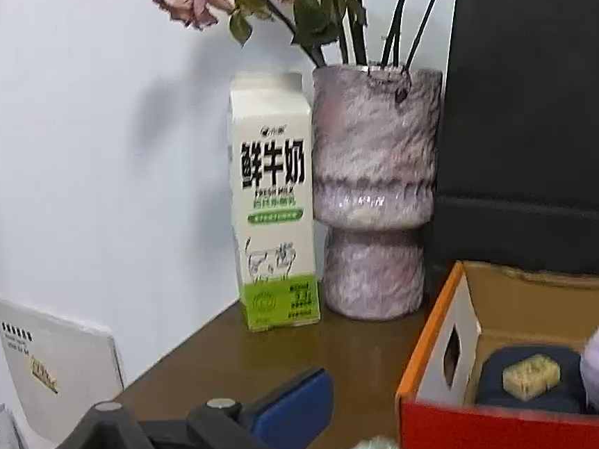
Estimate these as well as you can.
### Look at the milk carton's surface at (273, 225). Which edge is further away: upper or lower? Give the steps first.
Normal (right, down, forward): (0.21, 0.21, -0.95)
Result: The lower edge

